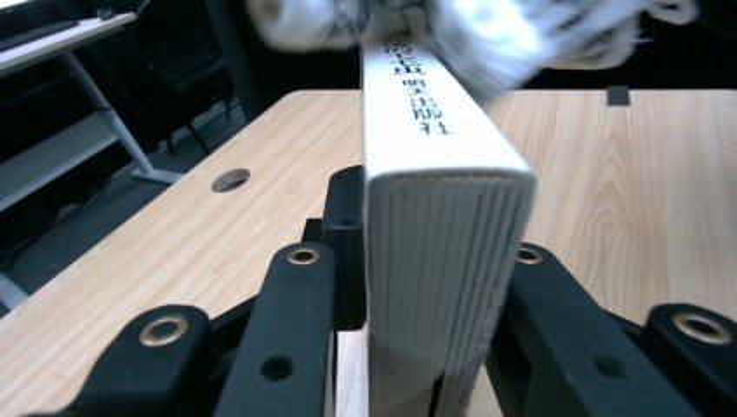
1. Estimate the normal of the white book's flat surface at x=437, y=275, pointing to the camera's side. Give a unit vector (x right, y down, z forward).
(-0.01, 0.53, -0.85)
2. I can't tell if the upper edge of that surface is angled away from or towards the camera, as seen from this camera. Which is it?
towards
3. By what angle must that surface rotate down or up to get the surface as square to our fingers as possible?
turn it 14 deg up
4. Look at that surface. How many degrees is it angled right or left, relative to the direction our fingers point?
1 deg left
